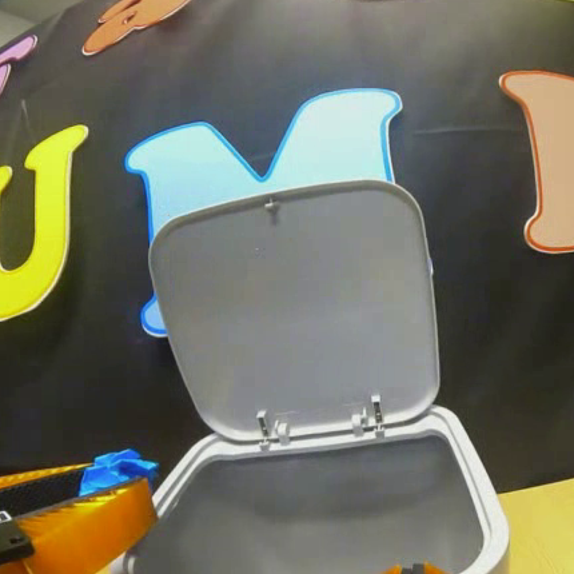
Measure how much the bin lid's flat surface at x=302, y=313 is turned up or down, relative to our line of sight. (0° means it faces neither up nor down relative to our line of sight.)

down by 18 degrees

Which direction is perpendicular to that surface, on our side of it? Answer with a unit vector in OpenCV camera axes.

(-0.13, 0.25, -0.96)

